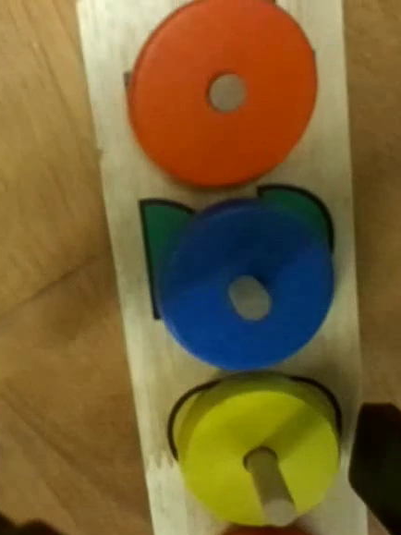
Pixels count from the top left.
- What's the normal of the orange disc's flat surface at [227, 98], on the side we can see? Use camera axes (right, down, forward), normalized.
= [0.15, 0.25, -0.96]
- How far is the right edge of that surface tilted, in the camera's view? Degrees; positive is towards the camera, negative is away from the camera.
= -11
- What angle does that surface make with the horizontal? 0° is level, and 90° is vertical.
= 3°
